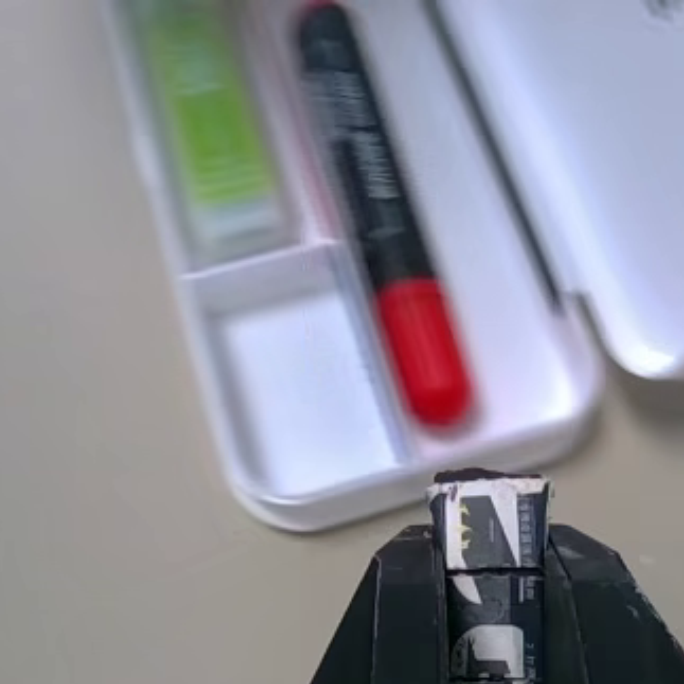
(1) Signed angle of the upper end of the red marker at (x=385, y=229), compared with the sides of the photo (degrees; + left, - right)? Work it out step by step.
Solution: Ends: upper (x=310, y=2); lower (x=451, y=424)
Result: 18
